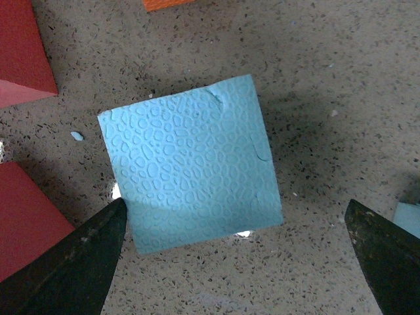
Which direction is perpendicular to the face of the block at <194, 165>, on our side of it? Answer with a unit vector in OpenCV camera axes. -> [0.06, 0.07, -1.00]
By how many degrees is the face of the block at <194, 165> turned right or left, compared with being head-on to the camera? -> 0 deg
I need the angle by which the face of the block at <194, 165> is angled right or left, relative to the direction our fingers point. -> right by 3 deg
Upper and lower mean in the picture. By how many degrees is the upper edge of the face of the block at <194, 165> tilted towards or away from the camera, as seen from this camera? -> towards by 6 deg
